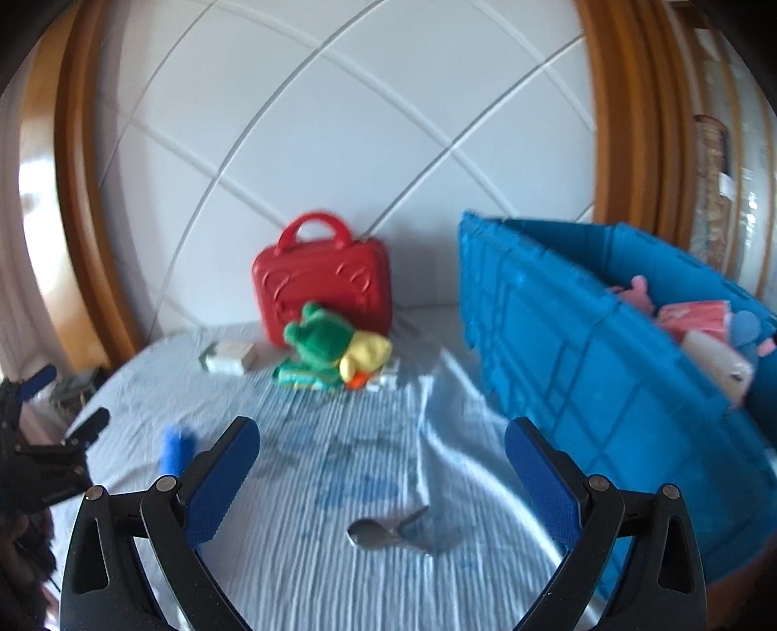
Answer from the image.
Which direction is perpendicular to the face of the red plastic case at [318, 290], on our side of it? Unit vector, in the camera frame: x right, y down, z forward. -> [0.01, 0.41, -0.91]
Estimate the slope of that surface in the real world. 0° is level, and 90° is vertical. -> 86 deg
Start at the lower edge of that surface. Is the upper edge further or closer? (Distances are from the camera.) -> closer
